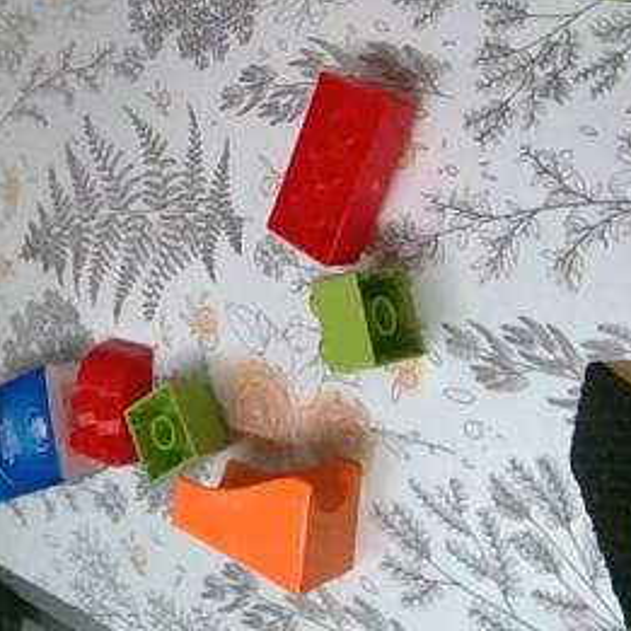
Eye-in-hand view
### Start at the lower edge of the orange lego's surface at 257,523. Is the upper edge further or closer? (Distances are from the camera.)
Closer

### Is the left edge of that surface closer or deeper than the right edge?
Deeper

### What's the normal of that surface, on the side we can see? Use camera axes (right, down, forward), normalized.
x=-0.60, y=0.11, z=-0.79

